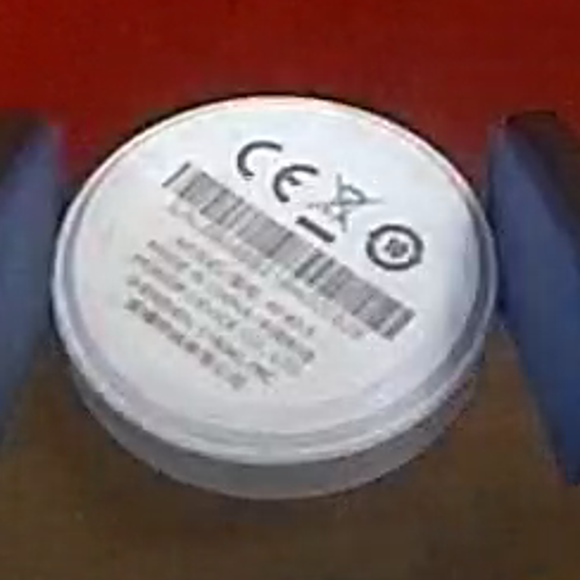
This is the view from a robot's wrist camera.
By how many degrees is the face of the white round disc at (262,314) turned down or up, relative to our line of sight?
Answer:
29 degrees up.
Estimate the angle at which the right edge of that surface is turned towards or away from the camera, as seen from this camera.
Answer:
3 degrees towards.
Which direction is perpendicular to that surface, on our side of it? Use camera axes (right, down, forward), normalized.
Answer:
(-0.03, -0.49, -0.87)
